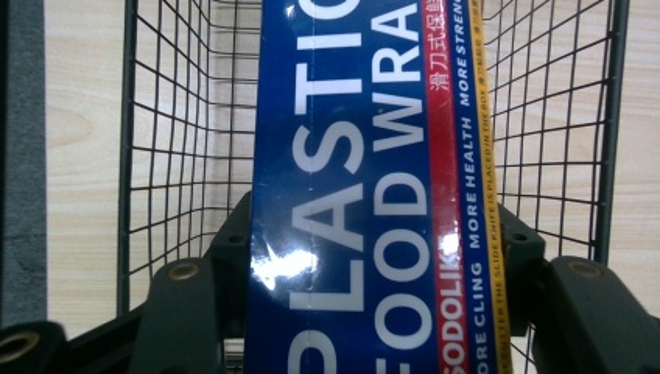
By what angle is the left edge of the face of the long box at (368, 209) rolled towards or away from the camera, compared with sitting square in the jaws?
Away by 5°
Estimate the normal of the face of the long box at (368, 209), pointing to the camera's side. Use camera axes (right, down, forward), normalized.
(-0.08, -0.15, -0.98)
